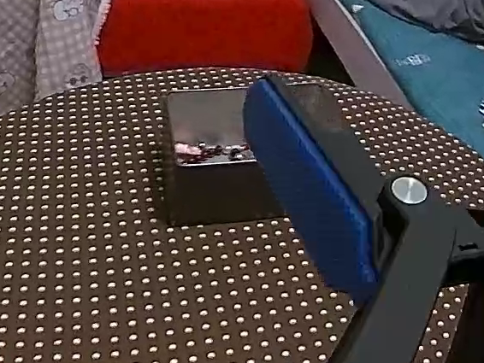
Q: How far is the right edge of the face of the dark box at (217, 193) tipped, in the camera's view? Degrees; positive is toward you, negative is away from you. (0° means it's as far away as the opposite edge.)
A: -12
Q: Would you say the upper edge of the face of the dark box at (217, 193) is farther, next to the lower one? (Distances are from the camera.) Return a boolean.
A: false
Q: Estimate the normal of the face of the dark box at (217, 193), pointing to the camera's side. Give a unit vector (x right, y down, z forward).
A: (0.19, 0.70, -0.69)
